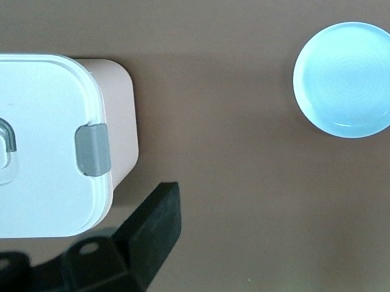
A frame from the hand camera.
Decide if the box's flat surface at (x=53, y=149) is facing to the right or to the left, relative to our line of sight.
to the left

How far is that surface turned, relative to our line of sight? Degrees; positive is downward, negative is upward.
23

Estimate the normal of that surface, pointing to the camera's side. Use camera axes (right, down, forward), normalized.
x=-0.28, y=0.35, z=-0.89

